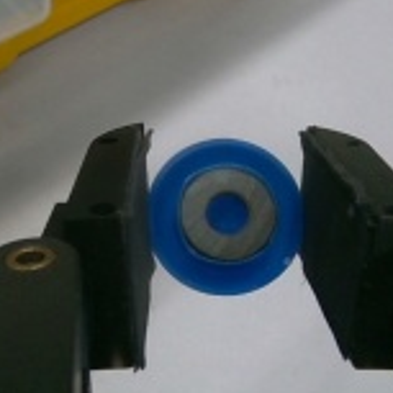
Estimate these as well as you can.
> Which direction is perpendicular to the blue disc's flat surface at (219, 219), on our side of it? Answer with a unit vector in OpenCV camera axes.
x=0.03, y=0.03, z=-1.00
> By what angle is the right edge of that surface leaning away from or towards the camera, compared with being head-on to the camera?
4° away
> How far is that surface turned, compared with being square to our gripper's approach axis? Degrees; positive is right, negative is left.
2
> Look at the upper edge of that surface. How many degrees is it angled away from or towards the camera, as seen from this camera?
4° towards
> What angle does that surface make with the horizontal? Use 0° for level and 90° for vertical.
32°
